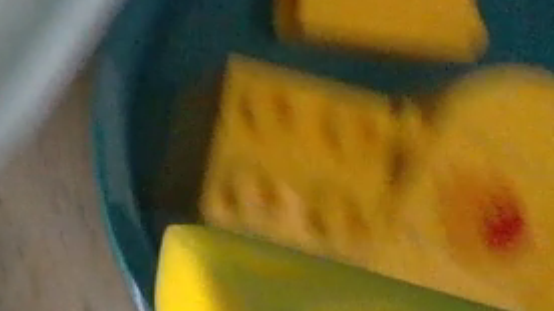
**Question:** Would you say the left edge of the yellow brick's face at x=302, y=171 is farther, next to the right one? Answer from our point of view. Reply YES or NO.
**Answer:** NO

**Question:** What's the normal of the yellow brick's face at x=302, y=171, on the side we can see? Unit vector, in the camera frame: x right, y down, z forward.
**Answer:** x=0.36, y=-0.03, z=-0.93

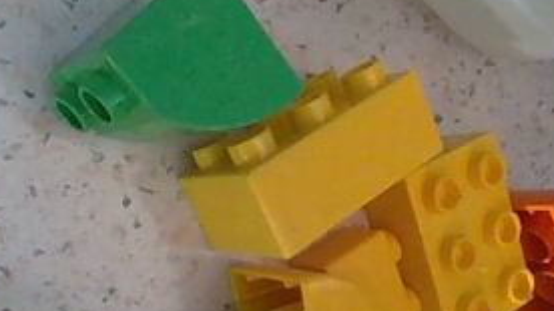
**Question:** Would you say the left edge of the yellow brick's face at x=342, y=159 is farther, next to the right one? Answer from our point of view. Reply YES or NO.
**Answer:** NO

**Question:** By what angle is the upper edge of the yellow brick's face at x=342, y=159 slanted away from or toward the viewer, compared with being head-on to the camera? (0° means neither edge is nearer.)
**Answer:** 3 deg away from the viewer

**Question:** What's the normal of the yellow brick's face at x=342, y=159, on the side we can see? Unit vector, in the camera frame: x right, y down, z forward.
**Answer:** x=0.53, y=-0.05, z=-0.85

